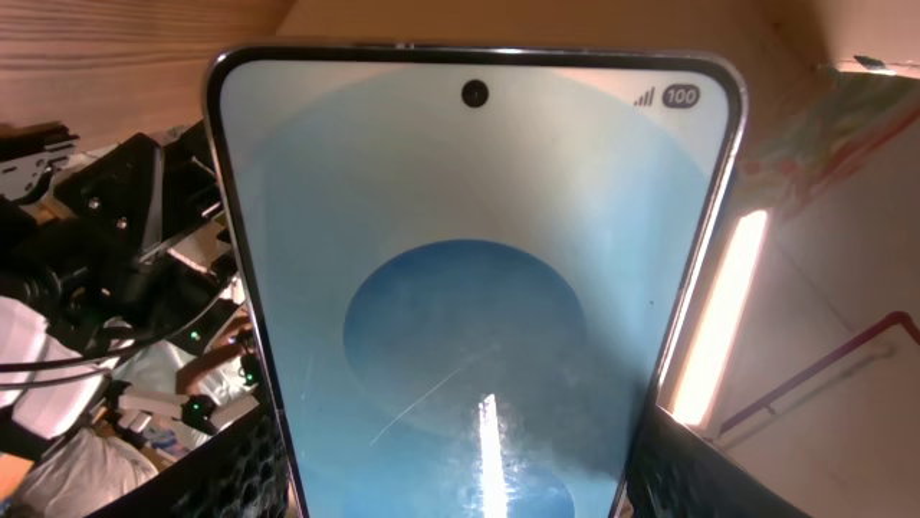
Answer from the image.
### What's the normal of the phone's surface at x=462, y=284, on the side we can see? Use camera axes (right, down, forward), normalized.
x=-0.01, y=0.44, z=-0.90

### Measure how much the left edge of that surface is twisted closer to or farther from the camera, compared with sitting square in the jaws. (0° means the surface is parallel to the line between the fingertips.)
0 degrees

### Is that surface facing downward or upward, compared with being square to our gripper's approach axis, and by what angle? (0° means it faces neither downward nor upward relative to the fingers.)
0 degrees

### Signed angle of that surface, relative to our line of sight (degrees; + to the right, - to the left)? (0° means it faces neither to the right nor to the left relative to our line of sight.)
-1

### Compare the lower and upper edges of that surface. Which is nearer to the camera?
upper

